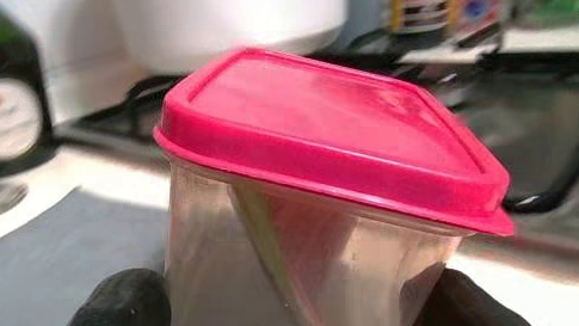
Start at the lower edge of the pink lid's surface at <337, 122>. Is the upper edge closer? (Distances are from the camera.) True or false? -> false
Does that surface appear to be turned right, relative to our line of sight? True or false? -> true
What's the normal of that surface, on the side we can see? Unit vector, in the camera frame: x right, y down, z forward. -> x=0.21, y=-0.93, z=-0.32
